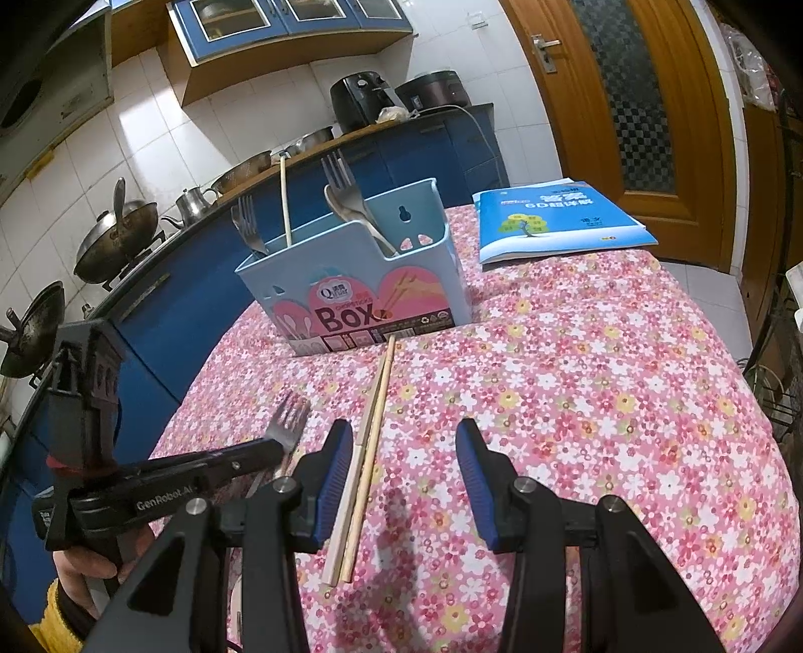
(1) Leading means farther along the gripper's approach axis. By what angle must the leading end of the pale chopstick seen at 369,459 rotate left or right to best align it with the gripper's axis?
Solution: Turn it left by 7 degrees
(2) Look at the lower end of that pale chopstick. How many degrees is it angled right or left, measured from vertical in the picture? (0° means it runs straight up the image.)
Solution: Left by 11 degrees
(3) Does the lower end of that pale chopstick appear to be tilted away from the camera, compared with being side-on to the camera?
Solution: No
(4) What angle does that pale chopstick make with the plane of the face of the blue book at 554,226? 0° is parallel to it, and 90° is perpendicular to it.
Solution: 1 degree
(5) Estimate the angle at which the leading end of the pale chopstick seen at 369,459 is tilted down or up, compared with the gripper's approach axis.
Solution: Up by 27 degrees
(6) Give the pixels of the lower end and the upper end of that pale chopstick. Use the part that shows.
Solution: 345,582 and 394,334
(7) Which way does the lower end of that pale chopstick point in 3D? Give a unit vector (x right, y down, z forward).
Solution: x=-0.11, y=0.61, z=-0.78
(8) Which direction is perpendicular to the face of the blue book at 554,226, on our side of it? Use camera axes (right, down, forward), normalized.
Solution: x=-0.30, y=-0.78, z=-0.54
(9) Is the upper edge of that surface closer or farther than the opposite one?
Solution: Farther
